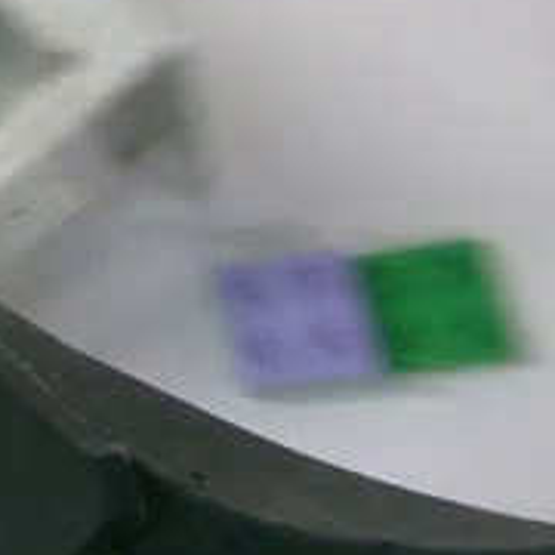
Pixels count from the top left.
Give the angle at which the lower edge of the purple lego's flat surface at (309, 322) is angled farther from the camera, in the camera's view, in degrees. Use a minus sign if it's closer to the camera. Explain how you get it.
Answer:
Normal (right, down, forward): (0.03, -0.16, -0.99)
Result: -7
